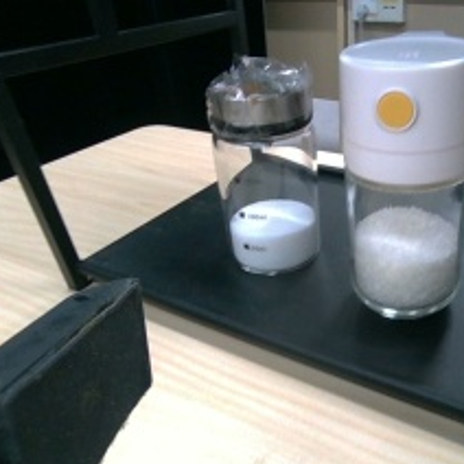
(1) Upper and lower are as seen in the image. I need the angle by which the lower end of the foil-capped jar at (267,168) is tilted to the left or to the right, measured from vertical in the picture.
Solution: right by 6 degrees
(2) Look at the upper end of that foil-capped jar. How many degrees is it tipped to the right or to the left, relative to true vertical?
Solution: right by 2 degrees
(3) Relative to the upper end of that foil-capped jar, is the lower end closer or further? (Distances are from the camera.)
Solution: further
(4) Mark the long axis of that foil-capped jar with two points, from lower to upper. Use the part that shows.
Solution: (278,273) and (255,54)
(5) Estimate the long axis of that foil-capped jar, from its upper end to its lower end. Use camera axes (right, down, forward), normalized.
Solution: (0.13, 0.88, 0.46)
